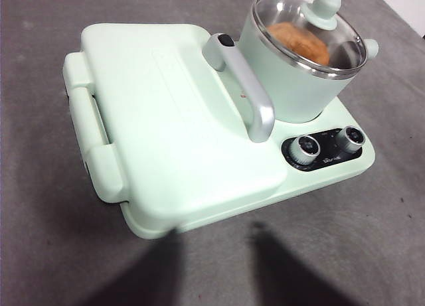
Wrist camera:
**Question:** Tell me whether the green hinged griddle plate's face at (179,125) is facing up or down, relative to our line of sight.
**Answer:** Up.

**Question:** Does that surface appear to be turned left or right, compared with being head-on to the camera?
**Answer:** Right.

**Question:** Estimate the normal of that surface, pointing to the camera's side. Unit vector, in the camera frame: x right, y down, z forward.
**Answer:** (0.26, -0.56, -0.78)

